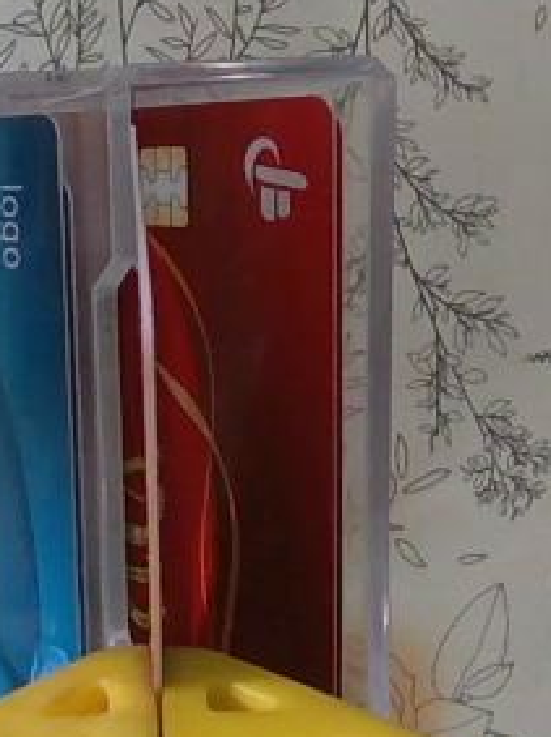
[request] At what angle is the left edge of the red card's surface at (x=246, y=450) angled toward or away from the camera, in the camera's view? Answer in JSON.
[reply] {"direction": "toward", "degrees": 9}
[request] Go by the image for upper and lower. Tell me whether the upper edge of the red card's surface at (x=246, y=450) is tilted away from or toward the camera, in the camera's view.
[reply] toward
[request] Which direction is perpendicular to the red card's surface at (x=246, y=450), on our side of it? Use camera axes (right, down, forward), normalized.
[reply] x=0.19, y=0.09, z=-0.98
